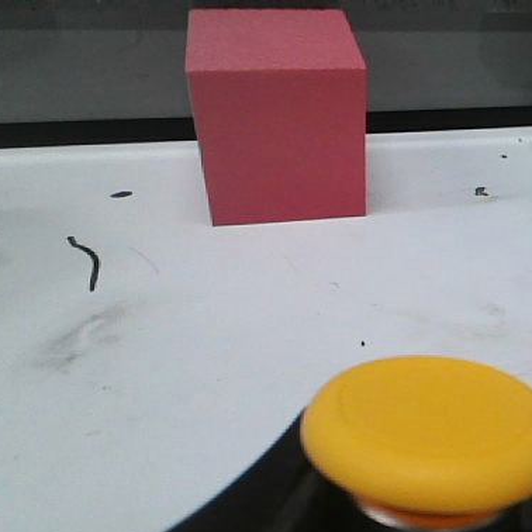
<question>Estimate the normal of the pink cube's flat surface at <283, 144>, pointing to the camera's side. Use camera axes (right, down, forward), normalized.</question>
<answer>x=0.03, y=0.61, z=-0.79</answer>
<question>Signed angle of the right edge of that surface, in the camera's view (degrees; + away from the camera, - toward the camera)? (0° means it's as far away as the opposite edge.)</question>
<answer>3</answer>
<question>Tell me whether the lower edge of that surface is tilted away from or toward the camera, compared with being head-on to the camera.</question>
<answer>Away</answer>
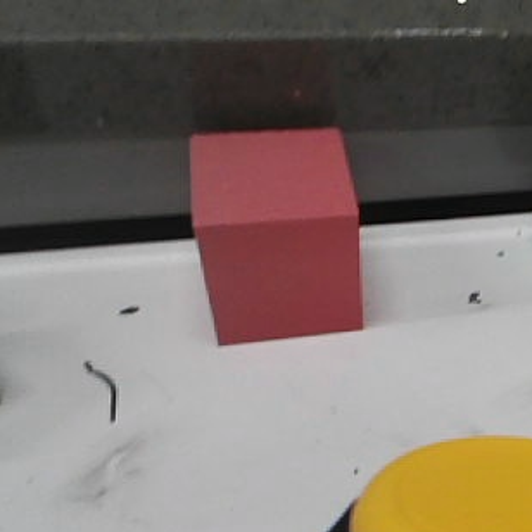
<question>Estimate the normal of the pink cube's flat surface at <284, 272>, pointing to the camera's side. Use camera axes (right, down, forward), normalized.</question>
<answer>x=0.05, y=0.64, z=-0.77</answer>
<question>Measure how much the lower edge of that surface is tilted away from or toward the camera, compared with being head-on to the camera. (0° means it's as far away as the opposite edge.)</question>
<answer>40 degrees away</answer>
